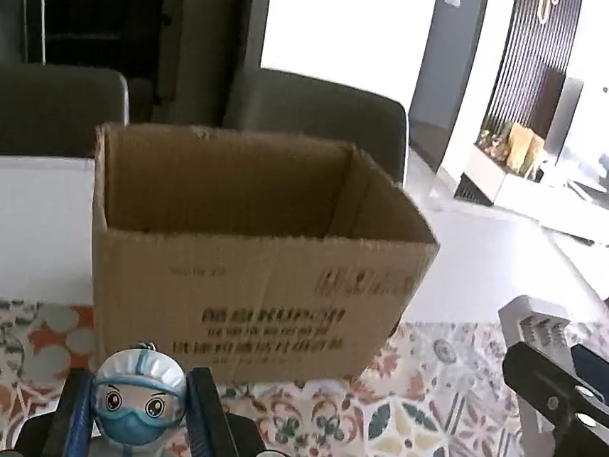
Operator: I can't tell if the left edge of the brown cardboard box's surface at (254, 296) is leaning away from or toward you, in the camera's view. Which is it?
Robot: Toward me
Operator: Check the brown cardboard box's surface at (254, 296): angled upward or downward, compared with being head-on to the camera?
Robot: Downward
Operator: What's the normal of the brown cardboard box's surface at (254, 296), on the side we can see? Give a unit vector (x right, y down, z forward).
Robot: x=0.31, y=0.61, z=-0.73
